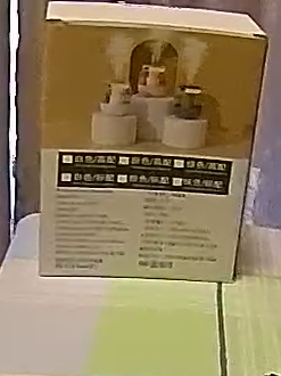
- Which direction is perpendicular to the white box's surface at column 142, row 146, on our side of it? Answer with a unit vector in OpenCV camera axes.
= (0.07, 0.28, -0.96)
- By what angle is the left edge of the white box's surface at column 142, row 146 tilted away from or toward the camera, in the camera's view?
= 4 degrees toward the camera
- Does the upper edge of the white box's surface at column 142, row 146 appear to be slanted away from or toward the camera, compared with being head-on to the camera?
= toward the camera
